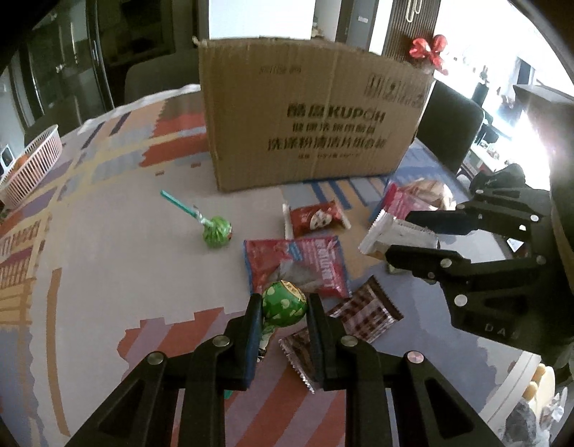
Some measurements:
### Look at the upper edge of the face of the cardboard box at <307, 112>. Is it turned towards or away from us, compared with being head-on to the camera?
towards

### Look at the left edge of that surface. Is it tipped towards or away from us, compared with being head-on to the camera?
towards

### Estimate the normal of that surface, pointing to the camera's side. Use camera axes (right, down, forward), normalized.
(0.26, 0.77, -0.58)

